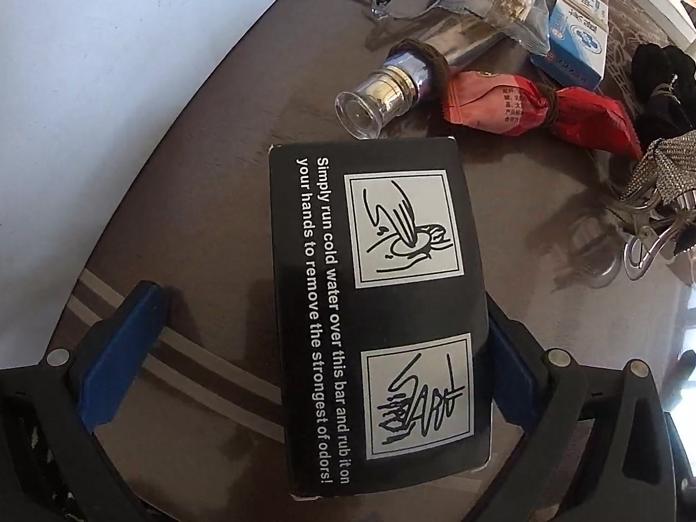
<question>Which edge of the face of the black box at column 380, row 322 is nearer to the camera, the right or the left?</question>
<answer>Left</answer>
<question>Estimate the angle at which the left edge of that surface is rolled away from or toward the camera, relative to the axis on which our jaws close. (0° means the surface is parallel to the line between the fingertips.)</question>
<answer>2 degrees away</answer>
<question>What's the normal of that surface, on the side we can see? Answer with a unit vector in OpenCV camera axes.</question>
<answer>x=0.10, y=-0.16, z=-0.98</answer>
